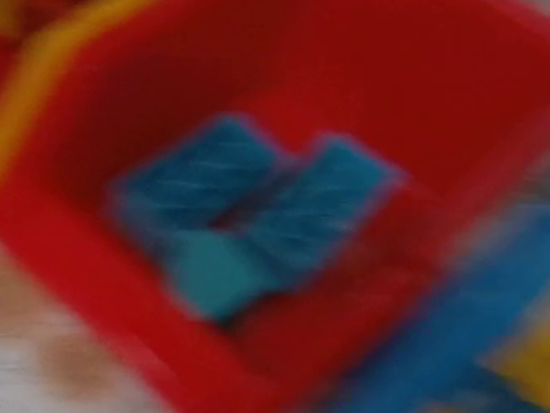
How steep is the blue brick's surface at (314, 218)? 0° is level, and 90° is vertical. 2 degrees
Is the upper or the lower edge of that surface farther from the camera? upper
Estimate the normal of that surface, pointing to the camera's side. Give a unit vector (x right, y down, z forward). x=0.31, y=-0.61, z=-0.73
